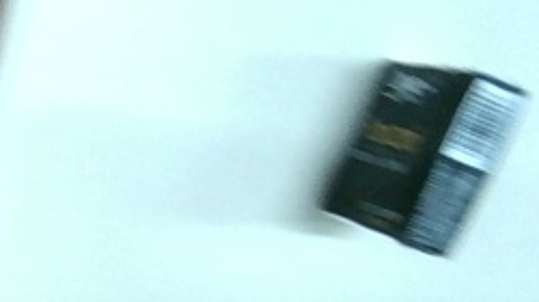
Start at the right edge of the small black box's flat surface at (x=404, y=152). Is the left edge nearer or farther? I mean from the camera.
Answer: farther
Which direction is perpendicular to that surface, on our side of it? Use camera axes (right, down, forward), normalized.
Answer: [-0.74, -0.29, -0.60]
